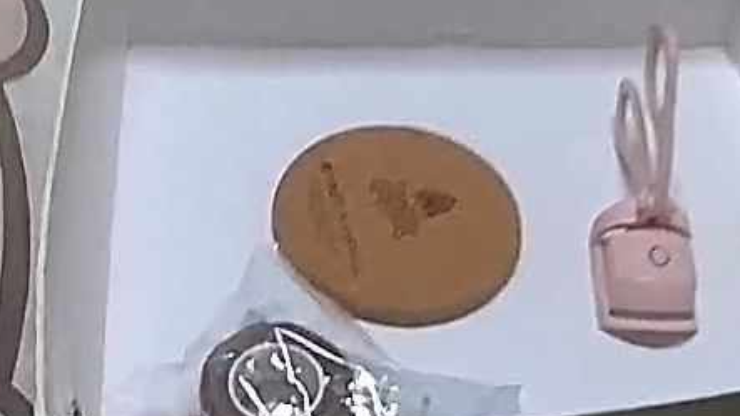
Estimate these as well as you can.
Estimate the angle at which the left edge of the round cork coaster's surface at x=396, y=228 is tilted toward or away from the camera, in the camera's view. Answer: 11° toward
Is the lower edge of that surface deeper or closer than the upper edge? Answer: Closer
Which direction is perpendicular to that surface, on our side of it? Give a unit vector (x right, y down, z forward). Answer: (0.13, -0.61, -0.78)
